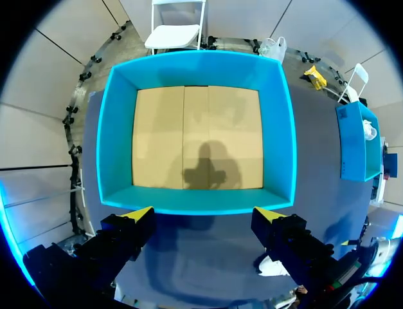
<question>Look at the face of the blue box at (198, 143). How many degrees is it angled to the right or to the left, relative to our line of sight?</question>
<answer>left by 2 deg</answer>
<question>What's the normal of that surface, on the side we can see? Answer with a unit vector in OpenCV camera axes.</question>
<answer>x=-0.01, y=-0.02, z=-1.00</answer>
